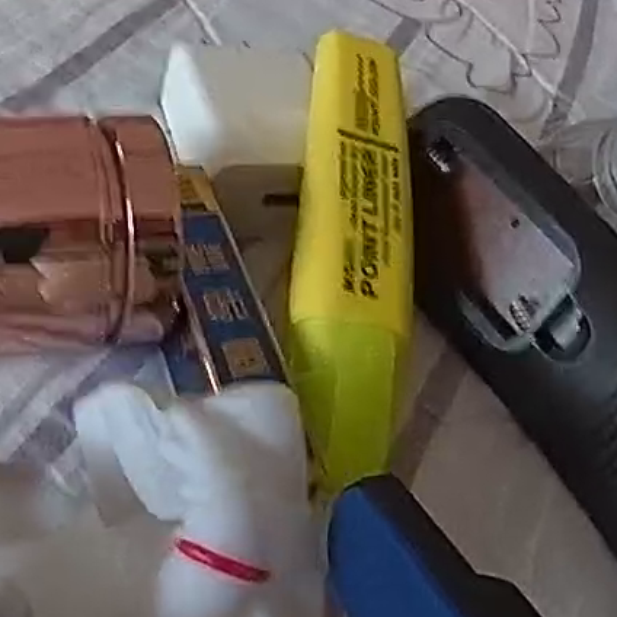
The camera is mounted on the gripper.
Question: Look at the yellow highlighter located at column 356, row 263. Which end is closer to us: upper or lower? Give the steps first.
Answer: Ends: upper column 353, row 30; lower column 341, row 496
Axis, lower to upper (right, down, forward): [0.06, -0.89, 0.45]
Result: The lower end.

